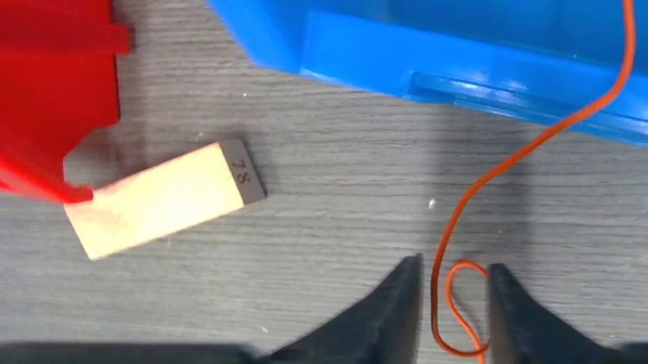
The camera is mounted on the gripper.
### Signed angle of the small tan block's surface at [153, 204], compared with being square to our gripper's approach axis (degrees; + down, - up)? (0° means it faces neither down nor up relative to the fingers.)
-35

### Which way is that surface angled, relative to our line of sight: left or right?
left

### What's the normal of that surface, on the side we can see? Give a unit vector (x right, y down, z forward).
[-0.42, 0.19, -0.89]

